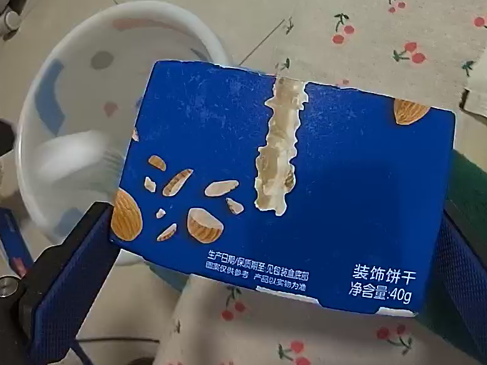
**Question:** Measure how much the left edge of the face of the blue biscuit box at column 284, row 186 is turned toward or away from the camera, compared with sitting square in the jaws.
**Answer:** away from the camera by 7 degrees

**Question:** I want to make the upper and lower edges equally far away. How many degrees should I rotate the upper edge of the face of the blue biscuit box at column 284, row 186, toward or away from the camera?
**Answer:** turn it toward the camera by 6 degrees

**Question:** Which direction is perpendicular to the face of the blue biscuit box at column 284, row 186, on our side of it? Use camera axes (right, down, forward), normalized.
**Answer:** (-0.19, -0.11, -0.98)

